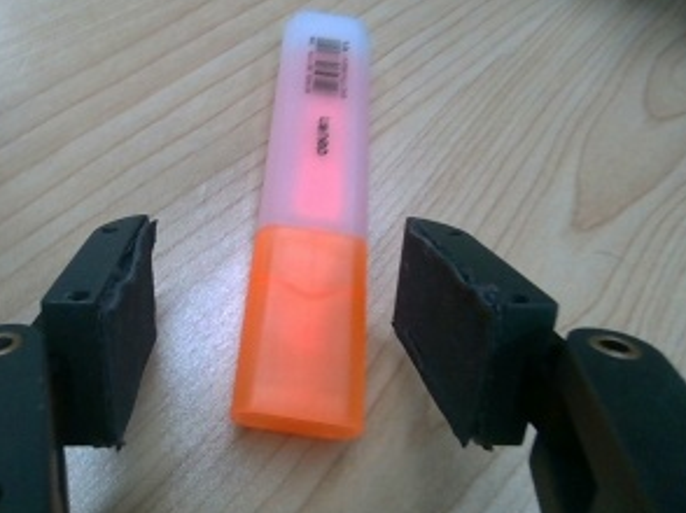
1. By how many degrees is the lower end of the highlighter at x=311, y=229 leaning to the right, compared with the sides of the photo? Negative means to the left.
-3
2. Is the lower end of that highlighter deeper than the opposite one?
no
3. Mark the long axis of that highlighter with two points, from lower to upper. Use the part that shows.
x=298, y=434 and x=324, y=12
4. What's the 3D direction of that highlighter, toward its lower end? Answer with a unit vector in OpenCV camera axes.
x=-0.02, y=0.85, z=-0.53
